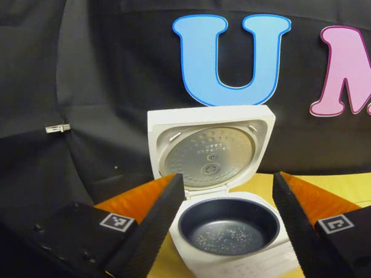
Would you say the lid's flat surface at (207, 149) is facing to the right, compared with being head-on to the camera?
yes

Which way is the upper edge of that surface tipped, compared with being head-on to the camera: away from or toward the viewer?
toward

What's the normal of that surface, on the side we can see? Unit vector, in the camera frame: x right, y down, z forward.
[0.23, 0.65, -0.72]

